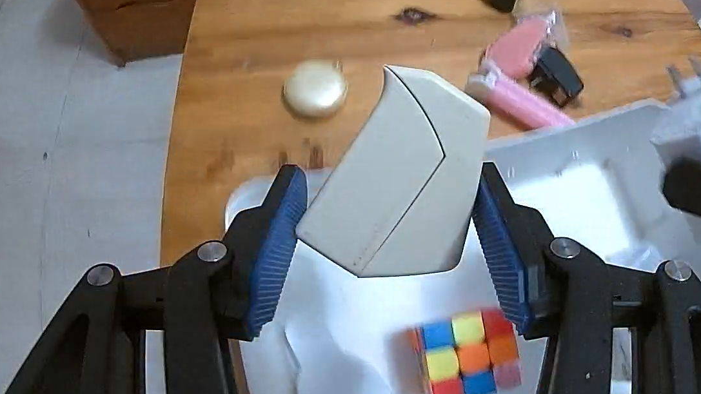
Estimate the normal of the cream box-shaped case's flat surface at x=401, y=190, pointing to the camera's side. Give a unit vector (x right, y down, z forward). x=-0.06, y=0.16, z=-0.99
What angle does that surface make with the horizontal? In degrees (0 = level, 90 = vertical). 27 deg.
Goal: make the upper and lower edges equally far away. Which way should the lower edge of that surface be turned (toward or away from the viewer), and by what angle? Turn it 8 deg toward the viewer.
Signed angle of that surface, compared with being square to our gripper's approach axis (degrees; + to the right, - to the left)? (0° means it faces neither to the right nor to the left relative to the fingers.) 1
